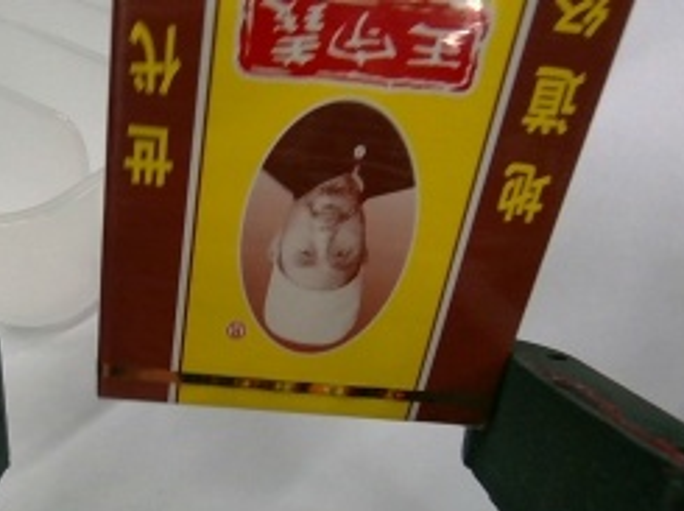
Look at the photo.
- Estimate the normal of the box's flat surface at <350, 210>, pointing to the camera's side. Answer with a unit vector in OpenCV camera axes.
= [0.24, 0.26, -0.94]
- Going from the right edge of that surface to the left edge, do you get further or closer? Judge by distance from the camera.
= closer
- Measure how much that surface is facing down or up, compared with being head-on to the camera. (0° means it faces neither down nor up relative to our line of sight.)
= 12 deg down
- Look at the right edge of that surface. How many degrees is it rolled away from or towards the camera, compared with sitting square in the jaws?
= 0 deg
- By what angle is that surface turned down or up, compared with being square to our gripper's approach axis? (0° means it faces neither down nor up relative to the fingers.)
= 5 deg down
